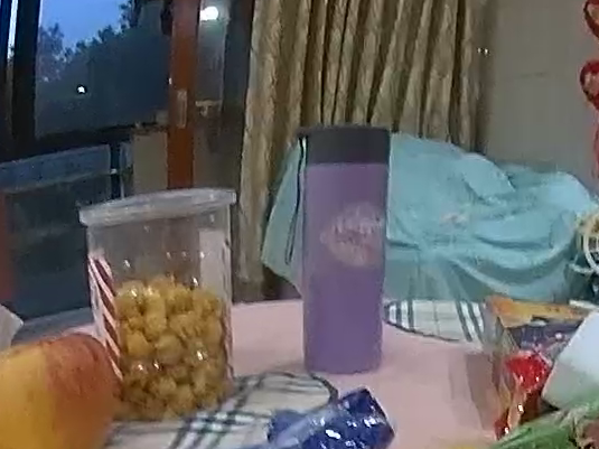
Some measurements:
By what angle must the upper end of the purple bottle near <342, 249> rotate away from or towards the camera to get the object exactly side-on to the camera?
turn it 5° away from the camera
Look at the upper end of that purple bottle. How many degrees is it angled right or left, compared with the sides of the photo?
0°
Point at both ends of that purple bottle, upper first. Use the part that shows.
<344, 126> and <343, 374>
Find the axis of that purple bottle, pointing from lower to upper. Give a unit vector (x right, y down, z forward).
(-0.03, -1.00, -0.05)
